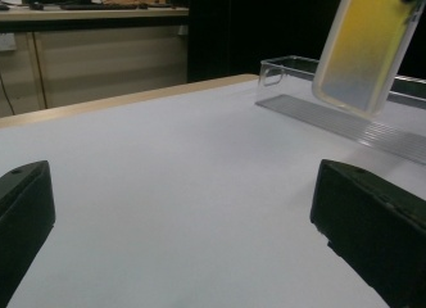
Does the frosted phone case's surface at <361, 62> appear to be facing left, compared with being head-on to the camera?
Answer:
no
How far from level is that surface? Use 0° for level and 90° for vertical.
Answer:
66°
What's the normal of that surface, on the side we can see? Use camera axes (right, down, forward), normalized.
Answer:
[0.25, 0.13, -0.96]
